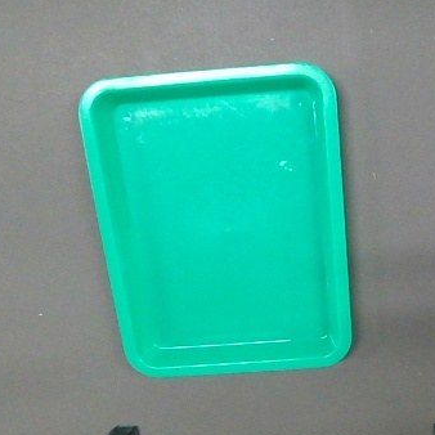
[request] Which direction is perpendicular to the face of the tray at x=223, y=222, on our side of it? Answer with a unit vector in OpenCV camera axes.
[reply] [-0.21, 0.17, -0.96]
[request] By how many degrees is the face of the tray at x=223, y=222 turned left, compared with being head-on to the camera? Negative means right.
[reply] 11
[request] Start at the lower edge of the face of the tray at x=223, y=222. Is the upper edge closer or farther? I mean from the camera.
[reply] closer
